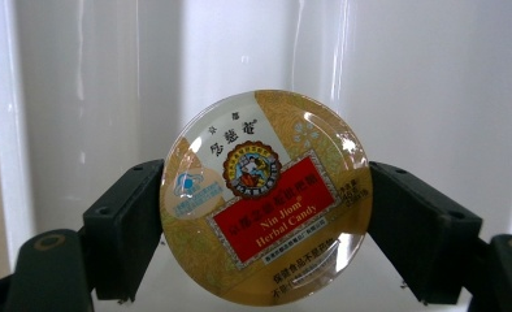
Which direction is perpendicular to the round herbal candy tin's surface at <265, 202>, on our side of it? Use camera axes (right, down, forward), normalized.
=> [0.13, 0.05, -0.99]
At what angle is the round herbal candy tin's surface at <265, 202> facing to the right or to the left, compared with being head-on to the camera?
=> to the right by 9°
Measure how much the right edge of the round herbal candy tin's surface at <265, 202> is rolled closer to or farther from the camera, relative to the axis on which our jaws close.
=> farther from the camera by 3°
